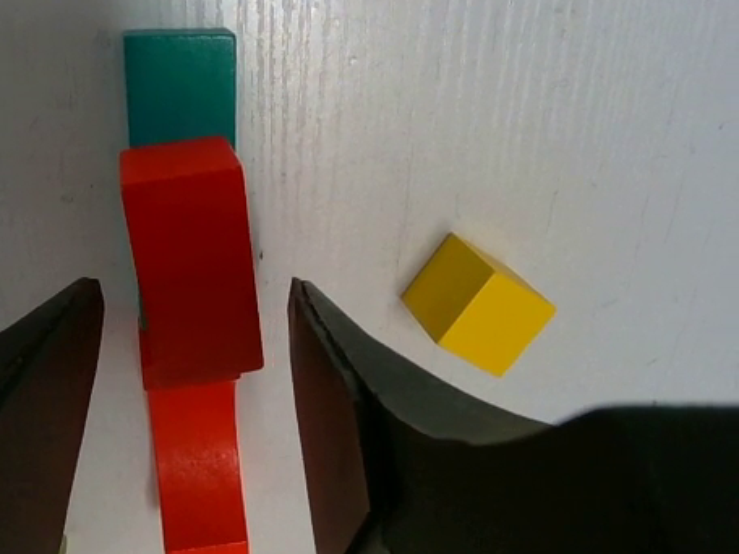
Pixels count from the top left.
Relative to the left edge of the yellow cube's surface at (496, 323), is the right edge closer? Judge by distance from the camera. no
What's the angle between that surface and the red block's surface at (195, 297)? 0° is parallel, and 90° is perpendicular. 2 degrees
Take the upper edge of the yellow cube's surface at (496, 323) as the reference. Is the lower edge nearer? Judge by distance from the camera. no
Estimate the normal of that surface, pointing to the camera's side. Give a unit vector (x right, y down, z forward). [0.32, 0.44, -0.84]
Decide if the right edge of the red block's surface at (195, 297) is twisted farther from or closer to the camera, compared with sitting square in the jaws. farther
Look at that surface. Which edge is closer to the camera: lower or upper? upper
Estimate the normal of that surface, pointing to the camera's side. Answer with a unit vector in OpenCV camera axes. [0.36, 0.42, -0.83]
